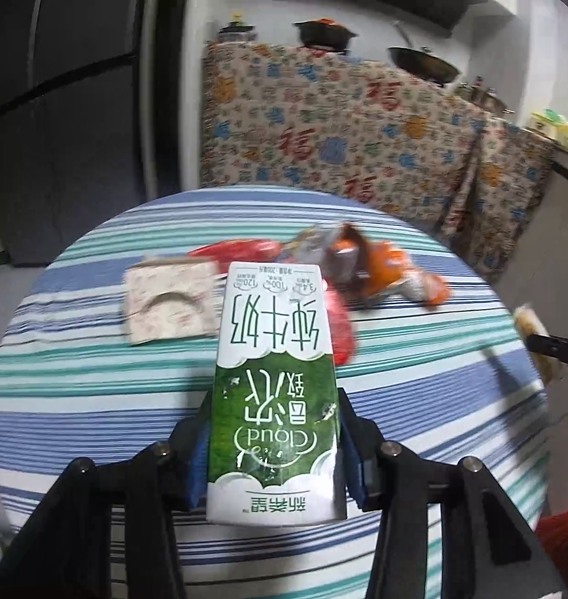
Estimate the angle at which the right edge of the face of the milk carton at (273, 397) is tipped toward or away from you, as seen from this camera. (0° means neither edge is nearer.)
Away from me by 2 degrees.
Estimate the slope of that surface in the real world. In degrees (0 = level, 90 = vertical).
10 degrees.
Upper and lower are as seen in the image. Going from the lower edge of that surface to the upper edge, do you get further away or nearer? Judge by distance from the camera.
Further away.
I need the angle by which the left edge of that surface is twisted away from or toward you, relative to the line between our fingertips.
Toward me by 1 degree.
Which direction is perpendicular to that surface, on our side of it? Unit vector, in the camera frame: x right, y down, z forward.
[0.07, -0.61, -0.79]
